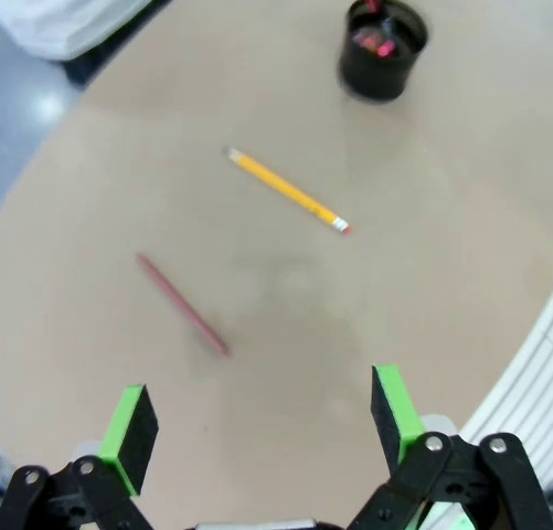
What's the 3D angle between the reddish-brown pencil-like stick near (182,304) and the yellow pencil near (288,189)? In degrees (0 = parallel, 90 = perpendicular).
11 degrees.
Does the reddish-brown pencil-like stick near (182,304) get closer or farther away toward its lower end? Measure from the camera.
Closer.
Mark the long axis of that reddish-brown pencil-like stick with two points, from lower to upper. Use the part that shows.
(228,354) and (137,254)
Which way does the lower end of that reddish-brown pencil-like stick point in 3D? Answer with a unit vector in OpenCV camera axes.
(0.70, 0.71, -0.10)
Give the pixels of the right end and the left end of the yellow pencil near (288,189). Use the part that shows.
(349,231) and (225,150)
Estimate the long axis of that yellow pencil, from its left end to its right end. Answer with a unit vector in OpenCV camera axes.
(0.82, 0.57, -0.10)
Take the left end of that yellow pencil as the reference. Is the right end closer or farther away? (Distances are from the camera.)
Closer.
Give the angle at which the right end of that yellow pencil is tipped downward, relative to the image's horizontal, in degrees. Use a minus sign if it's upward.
33
